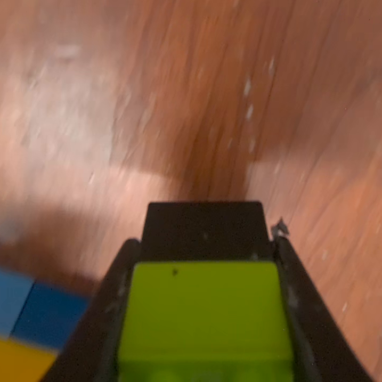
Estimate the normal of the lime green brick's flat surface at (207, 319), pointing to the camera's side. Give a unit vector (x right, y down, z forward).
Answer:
[-0.02, -0.70, -0.72]
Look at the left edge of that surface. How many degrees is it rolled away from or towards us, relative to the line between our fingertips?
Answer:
1° towards us
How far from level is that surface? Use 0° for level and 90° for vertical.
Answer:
82°
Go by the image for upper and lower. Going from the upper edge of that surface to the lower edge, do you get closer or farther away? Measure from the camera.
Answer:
closer
